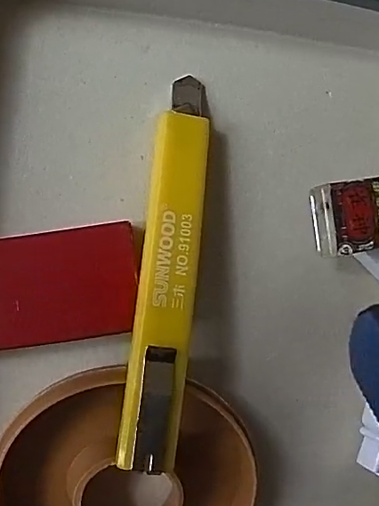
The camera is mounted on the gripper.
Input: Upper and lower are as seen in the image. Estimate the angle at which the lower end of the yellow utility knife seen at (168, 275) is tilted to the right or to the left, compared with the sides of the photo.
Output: 6 deg left
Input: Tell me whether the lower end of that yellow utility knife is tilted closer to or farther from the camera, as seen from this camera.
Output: Closer
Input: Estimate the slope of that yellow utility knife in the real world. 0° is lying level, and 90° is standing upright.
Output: 9 deg
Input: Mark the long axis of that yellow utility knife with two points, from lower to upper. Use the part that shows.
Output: (144, 472) and (186, 76)
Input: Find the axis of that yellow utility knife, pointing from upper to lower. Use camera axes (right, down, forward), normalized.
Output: x=-0.09, y=0.97, z=-0.21
